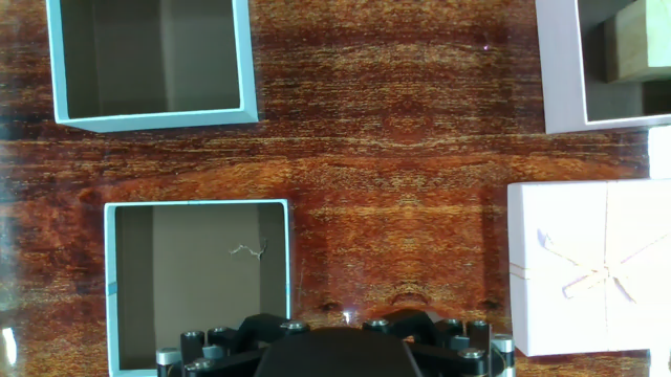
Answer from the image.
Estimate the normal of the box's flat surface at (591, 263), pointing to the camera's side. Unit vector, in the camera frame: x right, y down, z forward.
[0.01, 0.00, -1.00]
